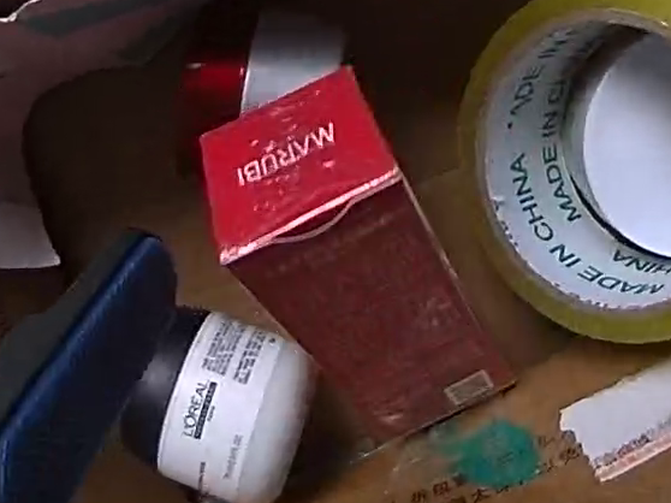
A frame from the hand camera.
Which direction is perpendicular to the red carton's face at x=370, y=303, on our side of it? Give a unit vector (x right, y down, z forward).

(0.23, 0.69, -0.68)

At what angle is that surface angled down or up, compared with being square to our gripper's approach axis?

down by 15°

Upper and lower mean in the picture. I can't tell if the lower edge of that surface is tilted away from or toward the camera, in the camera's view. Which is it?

away from the camera

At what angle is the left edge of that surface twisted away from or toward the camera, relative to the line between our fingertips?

toward the camera by 22°

